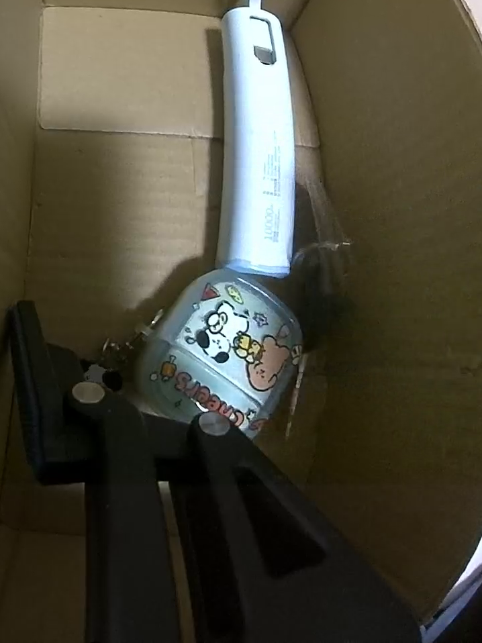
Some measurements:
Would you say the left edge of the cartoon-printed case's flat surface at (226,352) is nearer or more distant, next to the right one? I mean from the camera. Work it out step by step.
Normal (right, down, forward): [0.36, -0.07, -0.93]
Result: nearer
